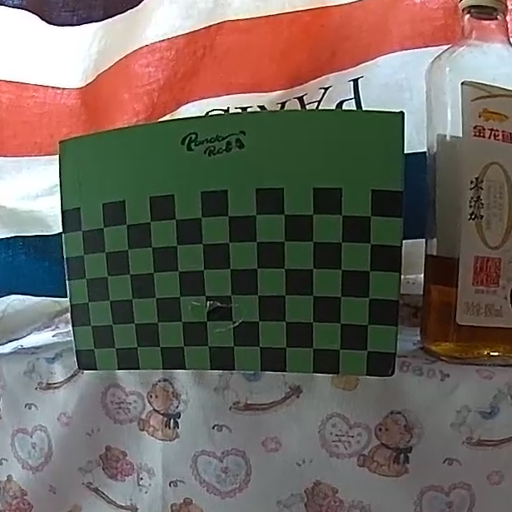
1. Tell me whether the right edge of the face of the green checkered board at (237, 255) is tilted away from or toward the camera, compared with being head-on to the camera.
toward the camera
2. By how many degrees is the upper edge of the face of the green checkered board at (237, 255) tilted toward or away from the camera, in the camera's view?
5° toward the camera
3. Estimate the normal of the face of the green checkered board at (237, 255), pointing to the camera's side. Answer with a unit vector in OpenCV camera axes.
x=-0.19, y=0.09, z=-0.98
